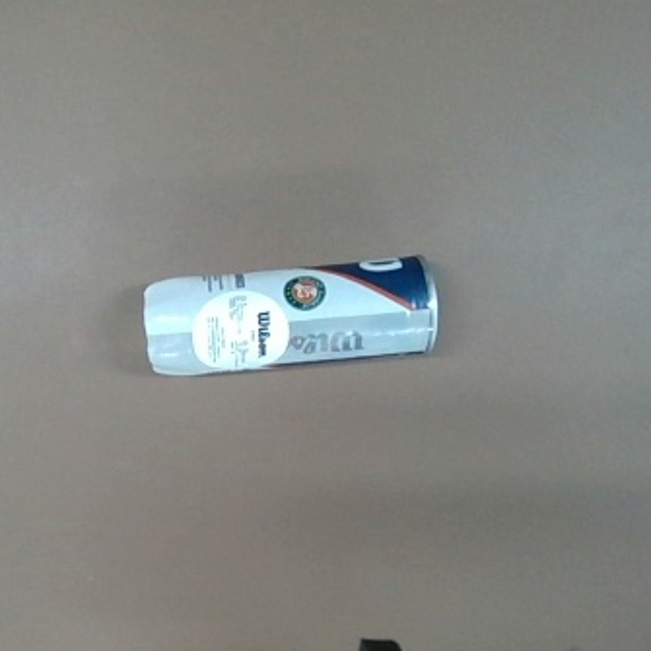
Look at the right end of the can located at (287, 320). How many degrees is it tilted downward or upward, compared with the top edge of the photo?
up by 7 deg
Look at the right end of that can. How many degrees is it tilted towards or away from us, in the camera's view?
away by 6 deg
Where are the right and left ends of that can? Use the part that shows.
(437, 303) and (145, 336)
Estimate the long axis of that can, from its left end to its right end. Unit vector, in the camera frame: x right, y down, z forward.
[0.98, -0.11, 0.16]
